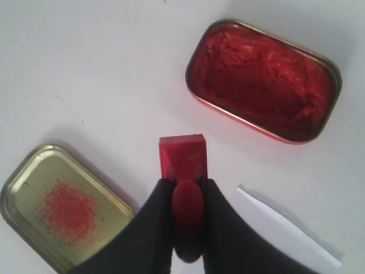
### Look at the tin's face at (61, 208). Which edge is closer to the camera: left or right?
The right edge.

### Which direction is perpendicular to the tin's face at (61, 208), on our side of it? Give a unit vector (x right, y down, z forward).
(-0.12, -0.15, -0.98)

